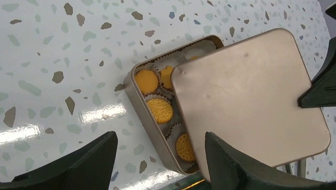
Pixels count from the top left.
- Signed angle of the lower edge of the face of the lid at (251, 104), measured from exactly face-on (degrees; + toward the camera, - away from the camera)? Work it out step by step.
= Normal (right, down, forward): [-0.13, -0.10, -0.99]
Result: 3
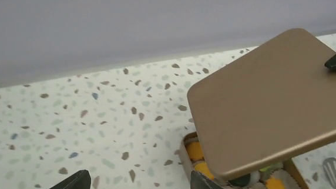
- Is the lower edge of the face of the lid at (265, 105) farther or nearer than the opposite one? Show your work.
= Normal (right, down, forward): [-0.51, -0.63, -0.58]
Result: nearer
